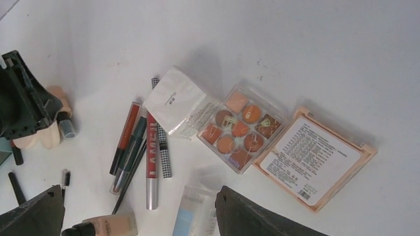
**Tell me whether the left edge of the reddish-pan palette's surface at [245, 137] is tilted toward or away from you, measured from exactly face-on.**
away

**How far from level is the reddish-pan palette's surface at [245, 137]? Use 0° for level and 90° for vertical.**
2 degrees

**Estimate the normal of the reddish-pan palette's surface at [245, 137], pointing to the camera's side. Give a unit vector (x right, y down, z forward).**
x=-0.43, y=-0.21, z=-0.88

